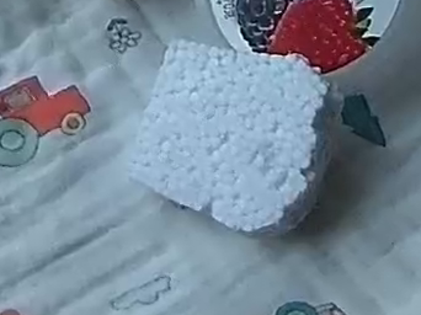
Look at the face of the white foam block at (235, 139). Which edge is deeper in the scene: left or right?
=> left
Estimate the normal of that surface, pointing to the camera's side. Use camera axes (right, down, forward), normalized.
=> x=-0.37, y=-0.04, z=-0.93
